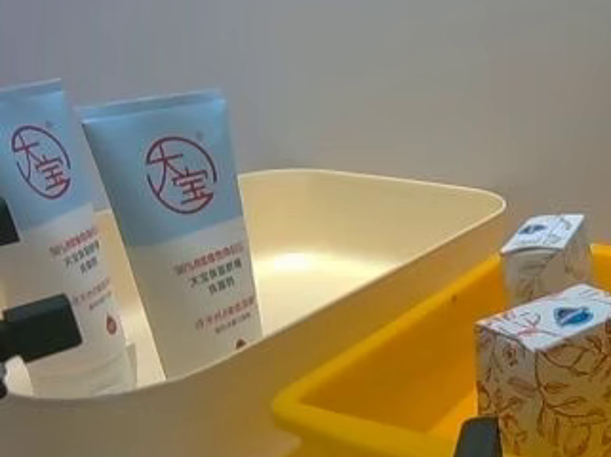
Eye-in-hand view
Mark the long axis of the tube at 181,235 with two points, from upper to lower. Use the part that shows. 145,95 and 215,367
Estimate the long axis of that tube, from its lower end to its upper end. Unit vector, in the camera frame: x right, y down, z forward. (-0.13, -0.90, -0.41)
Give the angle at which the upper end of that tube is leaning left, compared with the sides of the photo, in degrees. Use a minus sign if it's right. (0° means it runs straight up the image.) 15
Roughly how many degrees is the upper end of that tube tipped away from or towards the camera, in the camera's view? Towards the camera by 24 deg
